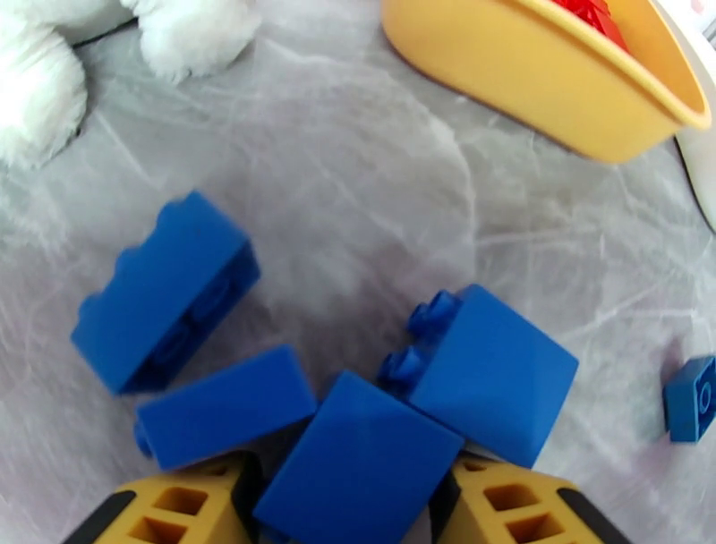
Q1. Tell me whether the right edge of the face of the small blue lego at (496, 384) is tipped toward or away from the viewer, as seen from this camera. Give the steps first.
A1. Normal (right, down, forward): [0.14, -0.29, -0.95]
Result: Away.

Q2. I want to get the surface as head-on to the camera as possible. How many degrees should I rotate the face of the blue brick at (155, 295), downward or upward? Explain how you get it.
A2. Normal (right, down, forward): [0.16, -0.25, -0.95]
Result: Turn it down by 12°.

